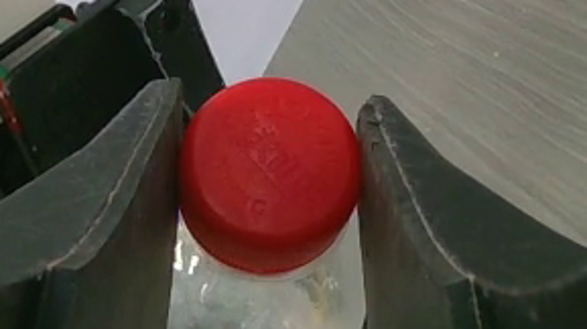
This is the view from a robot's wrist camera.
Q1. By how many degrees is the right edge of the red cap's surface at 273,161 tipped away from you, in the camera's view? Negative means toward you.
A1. 3

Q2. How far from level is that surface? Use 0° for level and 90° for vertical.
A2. 59°

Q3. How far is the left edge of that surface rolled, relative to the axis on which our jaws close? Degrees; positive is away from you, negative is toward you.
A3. -3

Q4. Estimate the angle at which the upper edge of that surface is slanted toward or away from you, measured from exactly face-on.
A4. 21° away from me

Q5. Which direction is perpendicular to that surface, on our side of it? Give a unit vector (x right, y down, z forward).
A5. (0.07, -0.35, -0.93)

